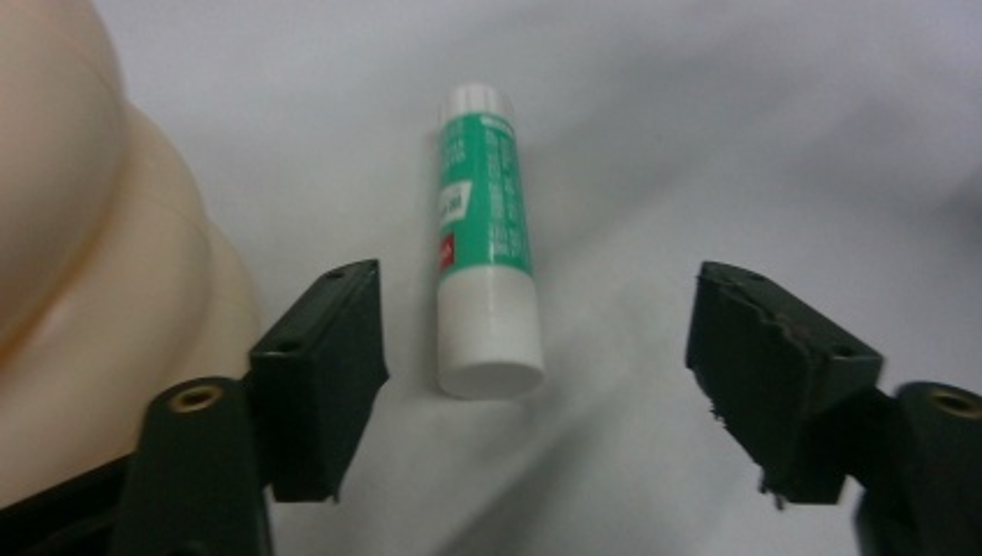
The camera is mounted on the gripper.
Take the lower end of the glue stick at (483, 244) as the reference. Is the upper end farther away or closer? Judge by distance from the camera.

farther away

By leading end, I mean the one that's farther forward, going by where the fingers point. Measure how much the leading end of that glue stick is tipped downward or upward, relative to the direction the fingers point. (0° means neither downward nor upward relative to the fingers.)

42 degrees up

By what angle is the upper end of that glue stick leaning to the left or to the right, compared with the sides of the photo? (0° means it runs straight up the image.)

3 degrees left

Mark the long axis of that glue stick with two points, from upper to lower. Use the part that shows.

(474, 84) and (492, 398)

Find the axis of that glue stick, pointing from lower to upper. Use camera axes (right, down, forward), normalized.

[-0.06, -0.86, 0.51]

